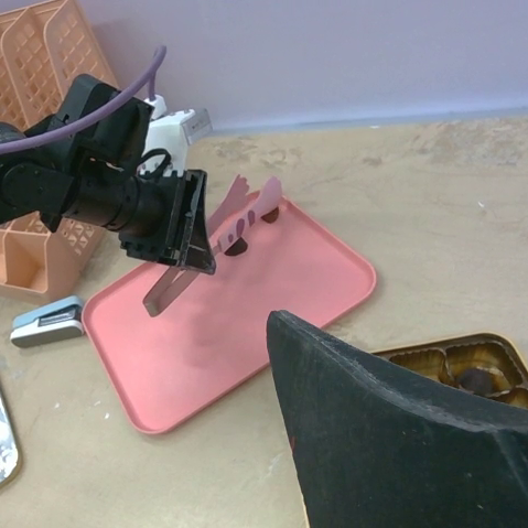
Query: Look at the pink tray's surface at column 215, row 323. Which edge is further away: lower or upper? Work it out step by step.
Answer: Normal (right, down, forward): (-0.19, -0.59, -0.78)
Result: Upper.
